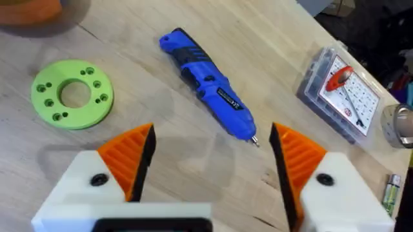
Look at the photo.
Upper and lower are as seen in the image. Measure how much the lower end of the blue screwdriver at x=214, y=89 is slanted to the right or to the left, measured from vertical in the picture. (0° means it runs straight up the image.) 37° right.
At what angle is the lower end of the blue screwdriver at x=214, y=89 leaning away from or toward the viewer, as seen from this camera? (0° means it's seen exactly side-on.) 2° away.
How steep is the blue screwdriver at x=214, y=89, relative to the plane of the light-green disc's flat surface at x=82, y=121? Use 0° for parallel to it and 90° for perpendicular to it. 3°.
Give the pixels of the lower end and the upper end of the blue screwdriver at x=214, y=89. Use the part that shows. x=257, y=146 and x=169, y=30
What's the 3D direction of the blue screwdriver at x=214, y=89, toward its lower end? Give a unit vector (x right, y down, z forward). (0.61, 0.79, 0.10)
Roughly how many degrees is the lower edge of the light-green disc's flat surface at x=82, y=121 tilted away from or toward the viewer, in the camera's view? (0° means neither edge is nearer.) 5° toward.
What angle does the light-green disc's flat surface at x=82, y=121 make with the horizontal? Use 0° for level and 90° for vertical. 0°.
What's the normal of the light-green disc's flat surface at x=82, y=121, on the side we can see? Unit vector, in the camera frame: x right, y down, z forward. (0.38, -0.11, -0.92)
